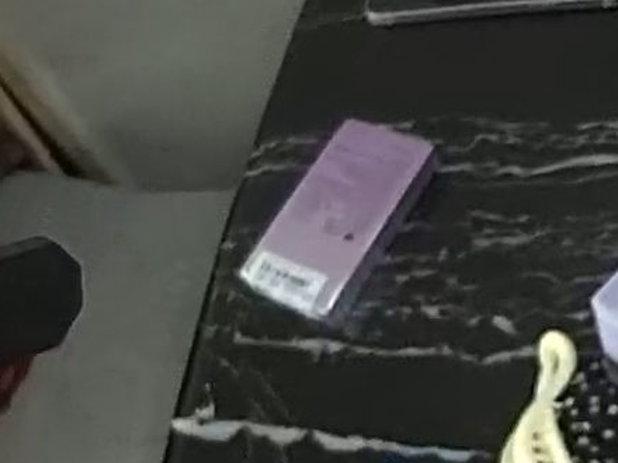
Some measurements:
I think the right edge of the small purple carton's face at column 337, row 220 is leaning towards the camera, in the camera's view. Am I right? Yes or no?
Yes.
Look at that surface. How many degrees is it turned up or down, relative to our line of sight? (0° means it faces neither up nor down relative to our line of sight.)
34° up.
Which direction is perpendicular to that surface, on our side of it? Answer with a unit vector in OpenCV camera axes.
(-0.36, -0.52, -0.77)
